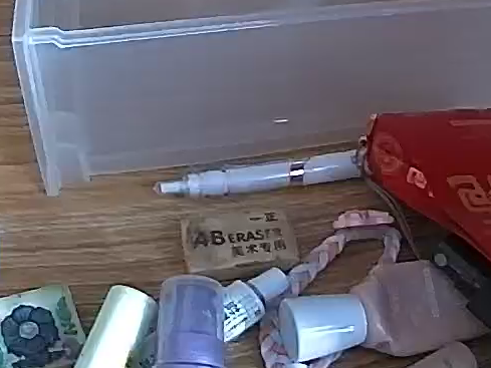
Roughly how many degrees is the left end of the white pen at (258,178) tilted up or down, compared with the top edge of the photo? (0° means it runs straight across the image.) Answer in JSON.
{"direction": "down", "degrees": 7}
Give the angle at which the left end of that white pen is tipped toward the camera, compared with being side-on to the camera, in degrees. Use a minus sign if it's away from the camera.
14
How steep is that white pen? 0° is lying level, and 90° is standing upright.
1°
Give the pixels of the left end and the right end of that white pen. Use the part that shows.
(155,189) and (360,163)
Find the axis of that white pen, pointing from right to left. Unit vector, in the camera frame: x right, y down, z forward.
x=-0.97, y=0.13, z=-0.21
